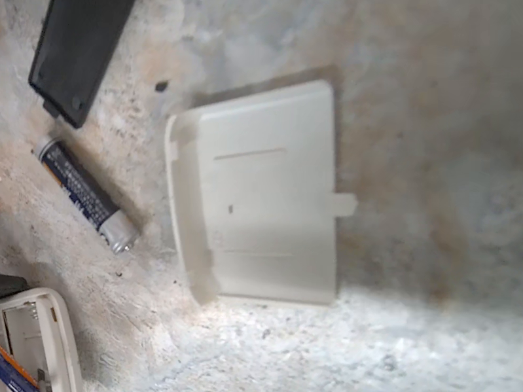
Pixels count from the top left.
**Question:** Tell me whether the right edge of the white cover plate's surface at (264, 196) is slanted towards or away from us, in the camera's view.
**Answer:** Towards

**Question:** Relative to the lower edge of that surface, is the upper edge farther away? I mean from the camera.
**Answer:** No

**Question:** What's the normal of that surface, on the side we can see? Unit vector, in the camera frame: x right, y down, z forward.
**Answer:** (-0.32, 0.30, -0.90)

